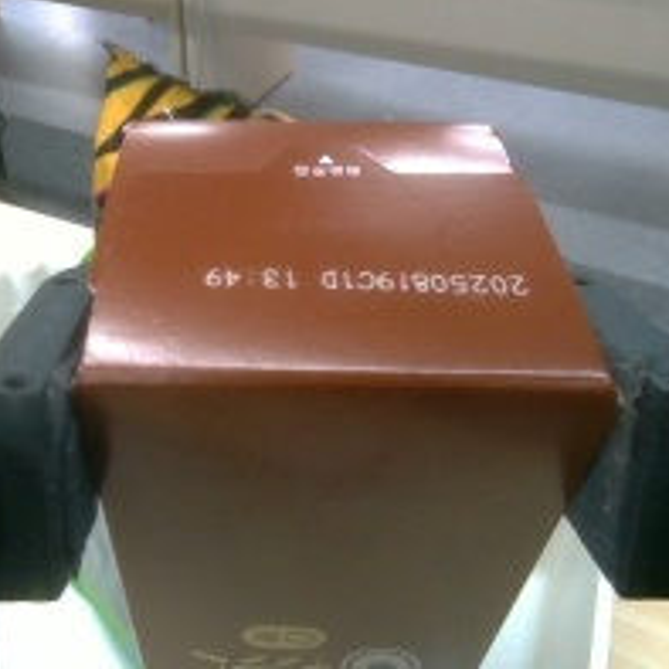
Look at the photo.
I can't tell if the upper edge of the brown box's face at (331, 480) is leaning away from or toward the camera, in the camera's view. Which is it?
Toward.

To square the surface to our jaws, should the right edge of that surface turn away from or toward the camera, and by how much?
Turn it 1° away from the camera.

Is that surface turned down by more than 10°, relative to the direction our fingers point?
Yes.

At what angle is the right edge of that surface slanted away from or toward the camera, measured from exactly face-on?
6° away.

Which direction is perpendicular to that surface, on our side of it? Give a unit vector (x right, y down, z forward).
[0.08, 0.70, -0.71]

